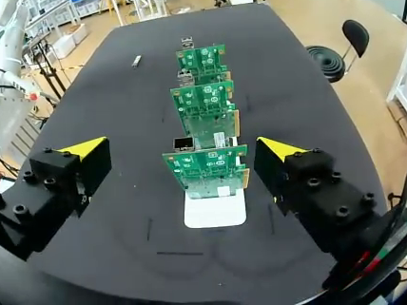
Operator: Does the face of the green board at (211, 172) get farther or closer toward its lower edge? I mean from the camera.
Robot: farther
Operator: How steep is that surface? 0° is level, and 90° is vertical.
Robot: 90 deg
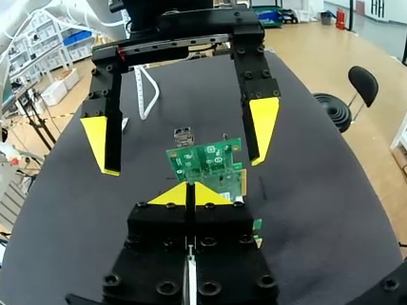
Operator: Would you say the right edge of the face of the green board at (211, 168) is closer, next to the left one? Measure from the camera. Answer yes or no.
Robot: no
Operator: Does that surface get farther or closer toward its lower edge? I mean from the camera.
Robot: farther
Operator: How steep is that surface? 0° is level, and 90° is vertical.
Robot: 86 deg
